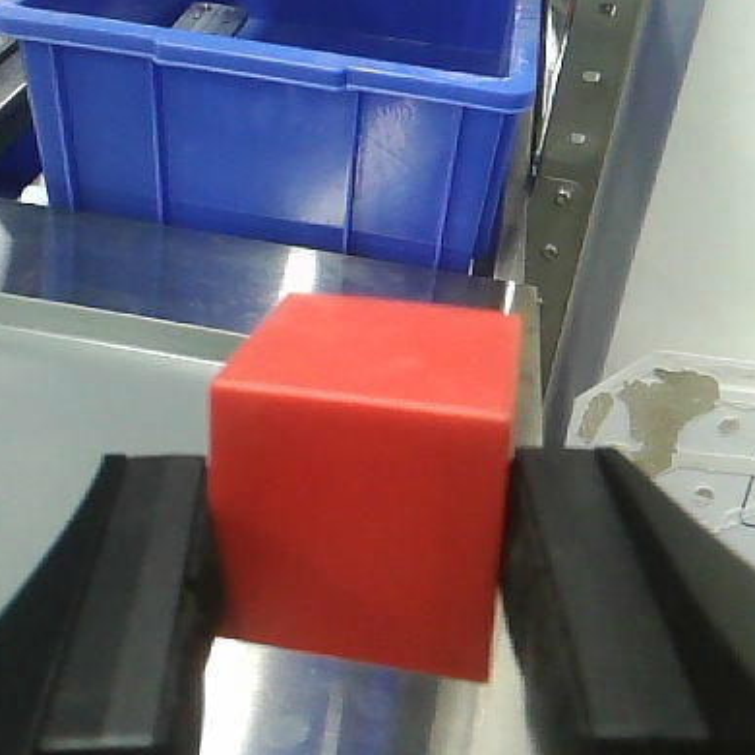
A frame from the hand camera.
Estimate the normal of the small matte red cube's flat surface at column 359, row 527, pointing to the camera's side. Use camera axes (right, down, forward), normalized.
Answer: [-0.10, 0.39, -0.92]
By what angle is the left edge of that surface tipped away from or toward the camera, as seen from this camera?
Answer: away from the camera by 8 degrees
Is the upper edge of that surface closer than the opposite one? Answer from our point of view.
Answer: yes
